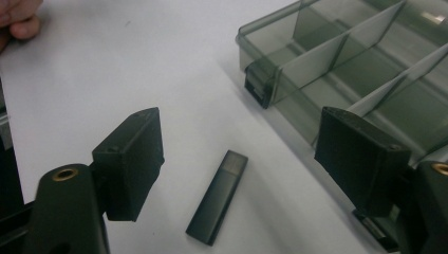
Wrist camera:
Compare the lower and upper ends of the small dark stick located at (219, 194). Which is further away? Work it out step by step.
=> Ends: upper (237, 152); lower (198, 240)
Axis, lower to upper (right, down, forward): x=0.40, y=-0.80, z=0.44
Result: upper
